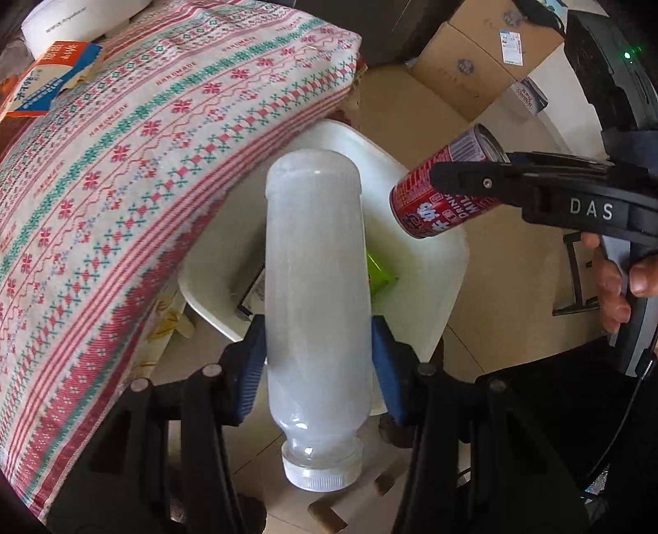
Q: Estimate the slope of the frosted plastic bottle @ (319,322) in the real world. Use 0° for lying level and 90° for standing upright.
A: 1°
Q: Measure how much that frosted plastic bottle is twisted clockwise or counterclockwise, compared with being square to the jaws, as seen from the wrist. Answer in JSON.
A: {"direction": "CCW", "degrees": 1}
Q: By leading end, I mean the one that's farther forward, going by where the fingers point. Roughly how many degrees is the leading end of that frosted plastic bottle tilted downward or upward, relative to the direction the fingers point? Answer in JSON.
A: {"direction": "up", "degrees": 61}
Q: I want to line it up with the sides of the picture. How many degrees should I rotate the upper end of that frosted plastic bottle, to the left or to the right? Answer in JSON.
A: {"turn": "right", "degrees": 1}
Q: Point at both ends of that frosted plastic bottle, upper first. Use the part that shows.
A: (316,149) and (322,492)
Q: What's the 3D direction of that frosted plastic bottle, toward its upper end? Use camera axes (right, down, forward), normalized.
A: [-0.03, -0.98, 0.21]
